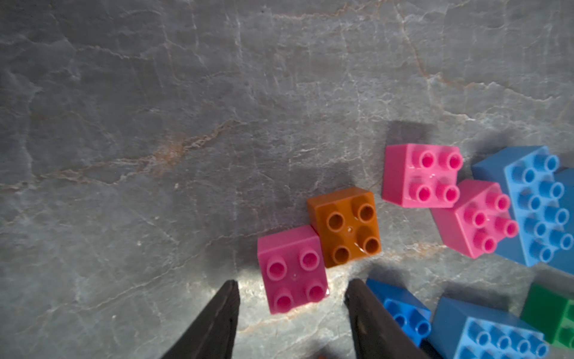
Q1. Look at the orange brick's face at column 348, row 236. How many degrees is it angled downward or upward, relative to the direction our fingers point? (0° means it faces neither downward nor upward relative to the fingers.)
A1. Up by 25 deg

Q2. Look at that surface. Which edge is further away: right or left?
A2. Right

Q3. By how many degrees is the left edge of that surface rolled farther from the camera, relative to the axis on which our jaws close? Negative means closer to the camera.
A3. -10

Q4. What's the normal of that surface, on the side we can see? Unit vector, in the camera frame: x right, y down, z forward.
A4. x=0.16, y=0.05, z=-0.99

